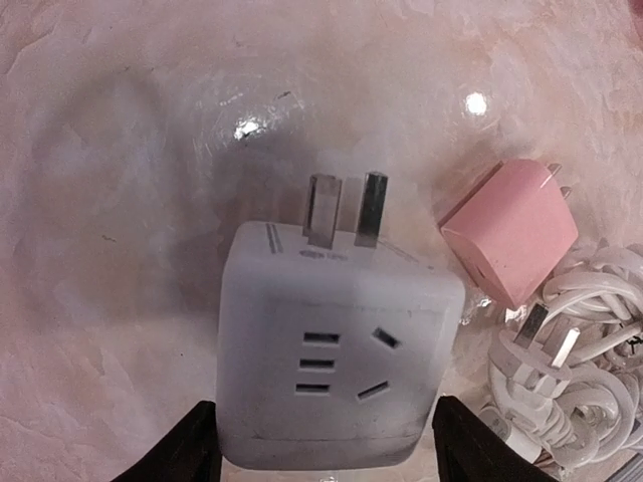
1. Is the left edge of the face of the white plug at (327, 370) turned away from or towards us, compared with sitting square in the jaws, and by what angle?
10 degrees towards.
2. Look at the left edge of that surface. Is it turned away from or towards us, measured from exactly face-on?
Towards.
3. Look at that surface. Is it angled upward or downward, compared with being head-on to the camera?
Down.
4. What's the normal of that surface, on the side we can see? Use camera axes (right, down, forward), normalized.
x=0.17, y=0.18, z=-0.97
